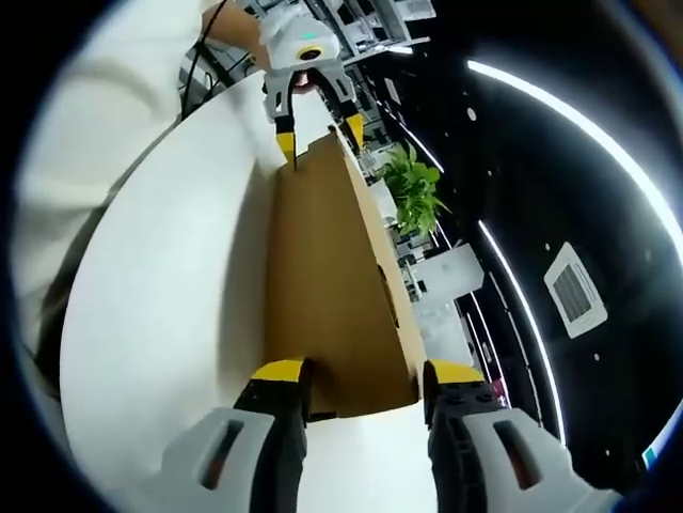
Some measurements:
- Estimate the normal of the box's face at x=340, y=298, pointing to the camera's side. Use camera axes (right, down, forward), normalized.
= x=-0.50, y=-0.47, z=-0.73
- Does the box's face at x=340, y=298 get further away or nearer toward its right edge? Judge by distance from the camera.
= Nearer
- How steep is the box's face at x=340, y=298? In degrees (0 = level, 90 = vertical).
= 87 deg
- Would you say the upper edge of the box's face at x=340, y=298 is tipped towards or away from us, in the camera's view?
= Away
